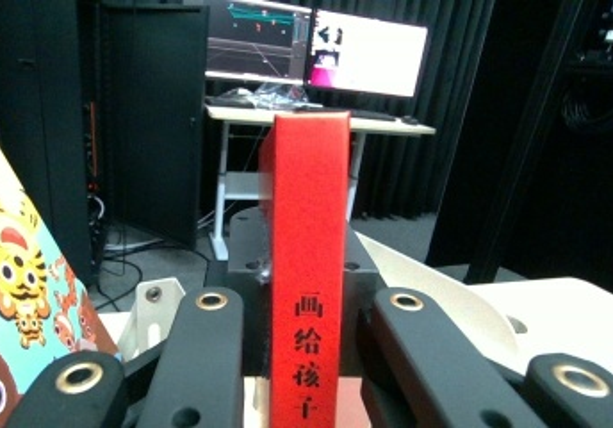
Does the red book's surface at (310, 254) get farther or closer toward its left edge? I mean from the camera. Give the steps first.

Normal (right, down, forward): x=0.13, y=0.12, z=-0.98
Result: closer

